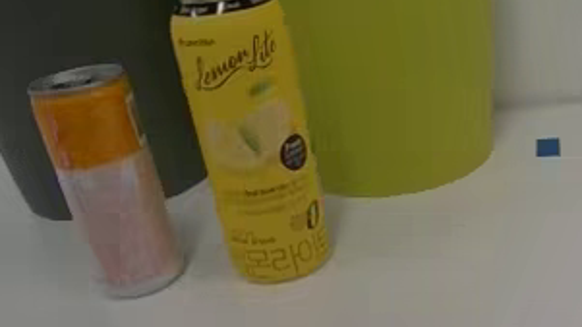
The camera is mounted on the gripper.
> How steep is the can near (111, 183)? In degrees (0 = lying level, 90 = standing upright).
89 degrees
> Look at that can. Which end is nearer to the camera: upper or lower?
the upper end
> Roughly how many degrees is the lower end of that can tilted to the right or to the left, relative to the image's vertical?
19 degrees to the right
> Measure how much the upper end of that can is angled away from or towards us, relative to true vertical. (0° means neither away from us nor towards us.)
0 degrees
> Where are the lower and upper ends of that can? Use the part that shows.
(149, 293) and (71, 69)
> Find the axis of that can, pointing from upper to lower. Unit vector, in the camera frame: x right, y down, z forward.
(0.20, 0.91, 0.35)
